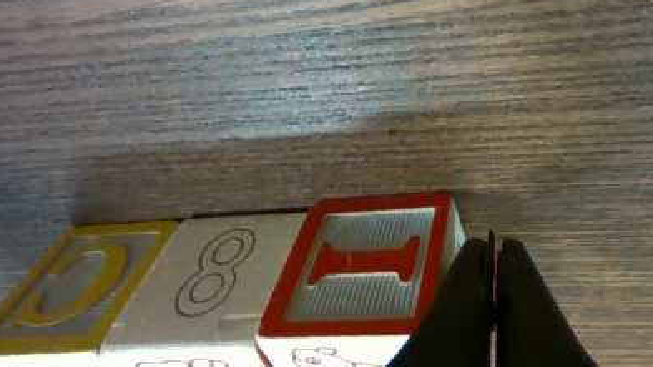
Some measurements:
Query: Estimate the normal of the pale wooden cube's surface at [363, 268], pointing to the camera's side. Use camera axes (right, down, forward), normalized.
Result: x=-0.35, y=-0.68, z=-0.65
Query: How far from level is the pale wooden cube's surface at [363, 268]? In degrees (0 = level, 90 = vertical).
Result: 87 degrees.
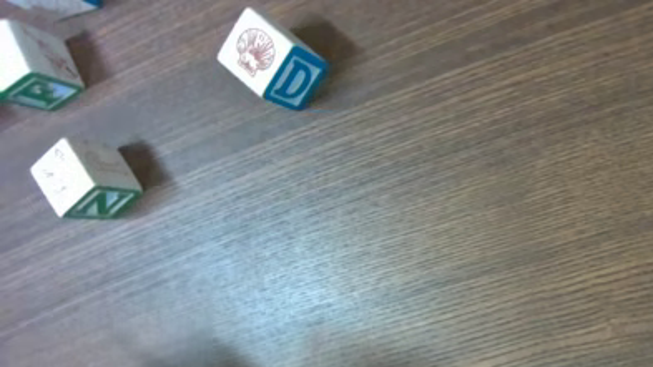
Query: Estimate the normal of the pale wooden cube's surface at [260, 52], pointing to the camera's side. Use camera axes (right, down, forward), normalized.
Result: x=-0.52, y=-0.08, z=-0.85
